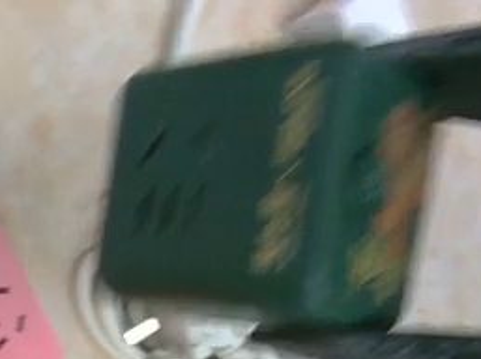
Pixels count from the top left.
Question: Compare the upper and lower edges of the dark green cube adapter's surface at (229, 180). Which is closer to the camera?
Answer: lower

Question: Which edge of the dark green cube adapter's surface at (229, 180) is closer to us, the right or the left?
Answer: right

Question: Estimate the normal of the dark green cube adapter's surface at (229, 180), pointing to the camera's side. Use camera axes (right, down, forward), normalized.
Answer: (-0.44, -0.30, -0.84)

